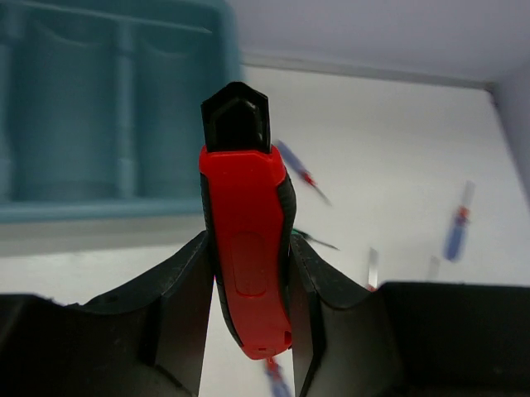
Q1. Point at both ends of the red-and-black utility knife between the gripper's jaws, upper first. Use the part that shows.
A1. (238, 81) and (258, 358)

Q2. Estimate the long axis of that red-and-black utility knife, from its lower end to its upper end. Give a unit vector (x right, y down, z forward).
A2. x=-0.03, y=-0.83, z=-0.55

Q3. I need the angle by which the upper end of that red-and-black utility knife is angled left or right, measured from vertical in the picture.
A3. 4° left

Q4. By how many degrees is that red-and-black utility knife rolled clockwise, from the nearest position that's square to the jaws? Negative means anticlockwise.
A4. -2

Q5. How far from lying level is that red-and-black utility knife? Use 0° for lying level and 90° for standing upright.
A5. 47°

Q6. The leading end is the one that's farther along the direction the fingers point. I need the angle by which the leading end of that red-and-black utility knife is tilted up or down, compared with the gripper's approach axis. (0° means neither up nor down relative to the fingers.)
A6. 74° up

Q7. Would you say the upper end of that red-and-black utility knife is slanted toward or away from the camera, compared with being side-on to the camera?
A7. toward

